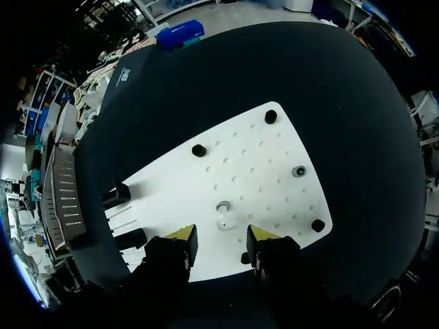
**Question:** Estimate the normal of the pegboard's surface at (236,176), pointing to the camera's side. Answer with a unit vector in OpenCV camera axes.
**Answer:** x=-0.21, y=-0.11, z=-0.97

